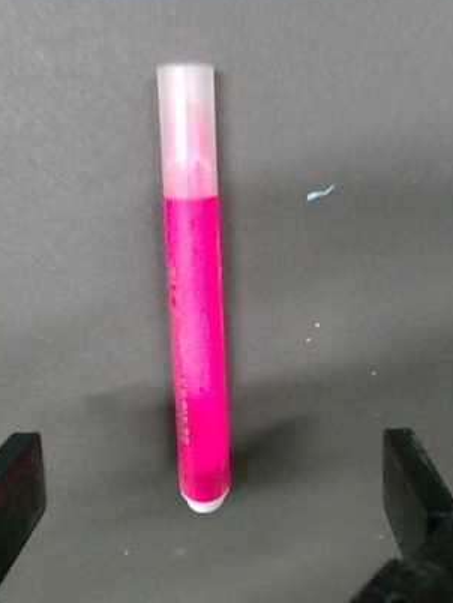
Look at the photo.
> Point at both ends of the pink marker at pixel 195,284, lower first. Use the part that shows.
207,512 and 185,64
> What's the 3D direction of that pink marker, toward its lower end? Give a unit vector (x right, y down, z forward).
[0.04, 0.96, 0.27]
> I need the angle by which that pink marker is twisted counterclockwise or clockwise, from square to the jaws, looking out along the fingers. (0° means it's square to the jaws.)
1° counterclockwise
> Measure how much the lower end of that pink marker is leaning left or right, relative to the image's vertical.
3° right
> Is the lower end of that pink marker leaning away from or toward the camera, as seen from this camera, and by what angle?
16° away
